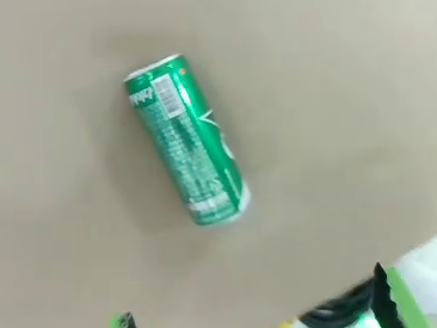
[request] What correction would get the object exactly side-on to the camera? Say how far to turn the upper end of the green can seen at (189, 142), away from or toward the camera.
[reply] Turn it 12 degrees away from the camera.
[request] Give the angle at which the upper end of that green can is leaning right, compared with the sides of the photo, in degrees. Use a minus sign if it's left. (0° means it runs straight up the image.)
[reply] -25
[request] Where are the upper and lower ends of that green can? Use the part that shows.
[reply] (152, 62) and (228, 222)
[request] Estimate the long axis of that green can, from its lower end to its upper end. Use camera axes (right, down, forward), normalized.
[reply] [-0.41, -0.87, -0.27]
